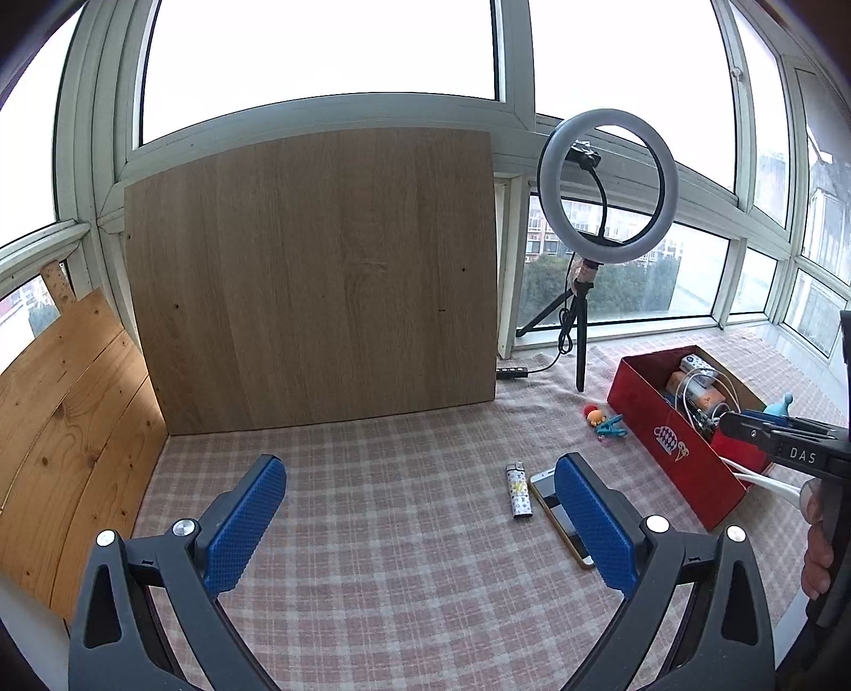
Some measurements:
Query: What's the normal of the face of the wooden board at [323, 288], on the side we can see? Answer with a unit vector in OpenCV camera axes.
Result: x=0.21, y=0.29, z=-0.93
